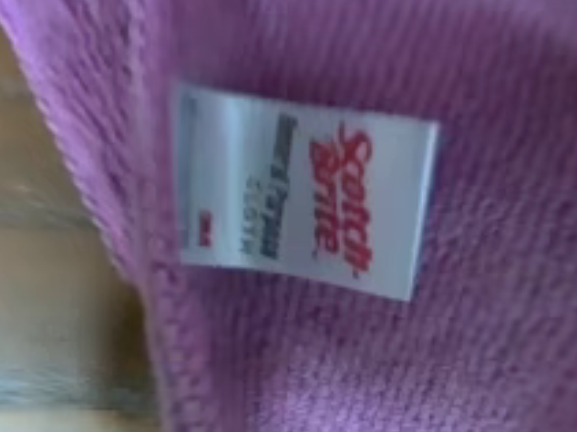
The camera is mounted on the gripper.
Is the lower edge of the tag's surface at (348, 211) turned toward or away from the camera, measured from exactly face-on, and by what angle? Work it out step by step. Normal (right, down, forward): [-0.27, 0.10, -0.96]
Result: Away from the camera by 6 degrees.
